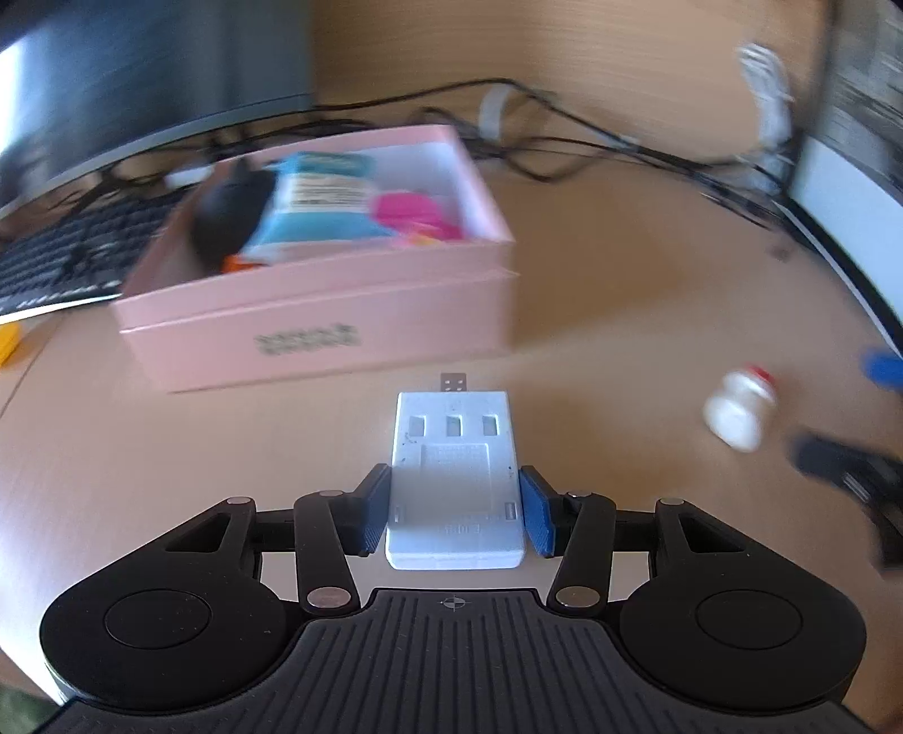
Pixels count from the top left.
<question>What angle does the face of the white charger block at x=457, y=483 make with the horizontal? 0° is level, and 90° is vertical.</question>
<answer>2 deg</answer>
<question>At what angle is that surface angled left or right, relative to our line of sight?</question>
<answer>0 deg</answer>
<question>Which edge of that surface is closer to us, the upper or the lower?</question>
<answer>Lower</answer>
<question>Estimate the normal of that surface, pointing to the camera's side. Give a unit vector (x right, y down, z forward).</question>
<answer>x=-0.01, y=-0.63, z=-0.77</answer>
